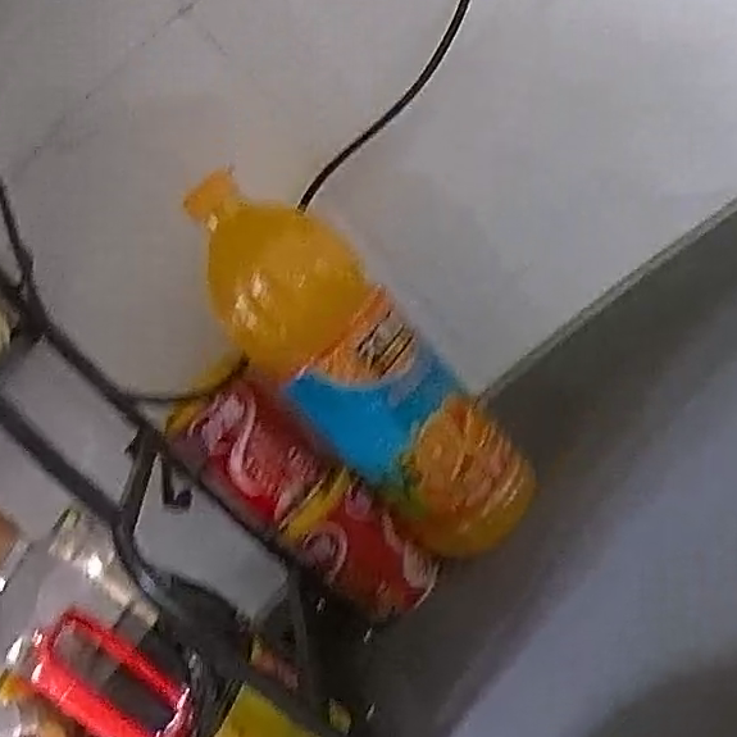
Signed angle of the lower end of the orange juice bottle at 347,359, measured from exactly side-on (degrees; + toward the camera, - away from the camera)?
-9
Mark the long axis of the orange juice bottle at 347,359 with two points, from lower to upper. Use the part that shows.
504,535 and 198,184
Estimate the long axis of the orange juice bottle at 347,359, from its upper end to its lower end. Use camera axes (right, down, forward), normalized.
(0.66, 0.73, 0.16)
